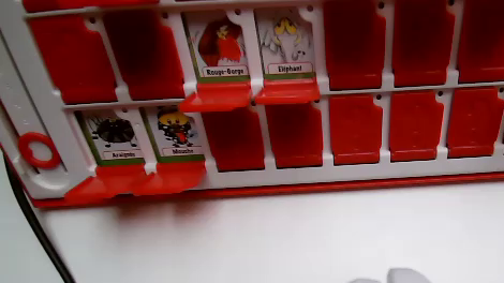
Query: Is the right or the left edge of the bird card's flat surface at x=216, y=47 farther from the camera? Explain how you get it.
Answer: Normal (right, down, forward): x=-0.14, y=0.37, z=-0.92
Result: Left
